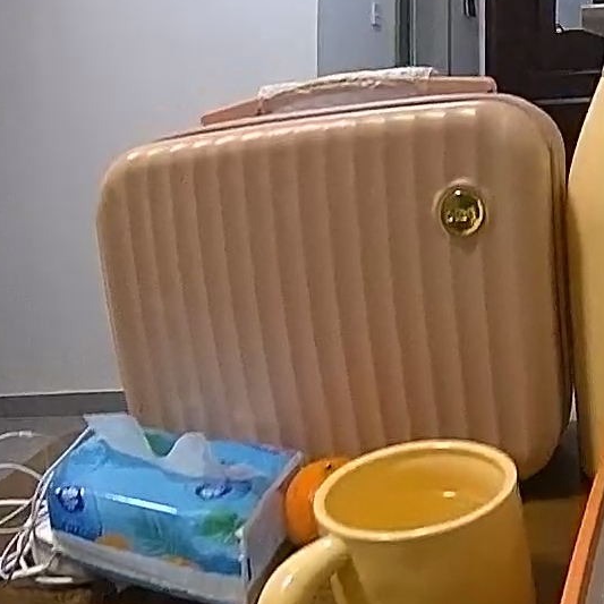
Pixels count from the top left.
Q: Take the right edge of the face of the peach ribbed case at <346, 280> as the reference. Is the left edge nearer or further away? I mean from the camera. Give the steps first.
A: Normal (right, down, forward): (-0.37, 0.24, -0.90)
Result: further away
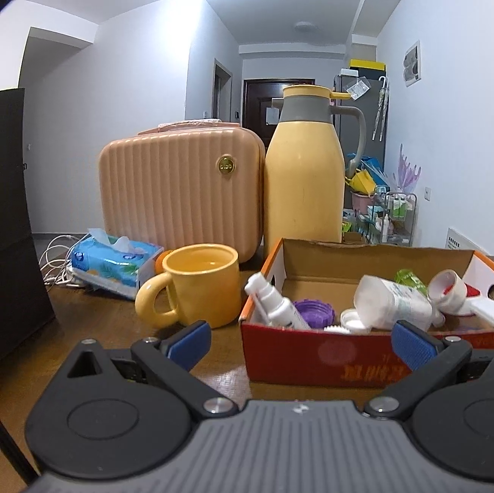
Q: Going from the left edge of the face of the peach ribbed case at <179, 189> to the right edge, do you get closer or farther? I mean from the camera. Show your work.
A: Normal (right, down, forward): (-0.15, 0.33, -0.93)
Result: closer
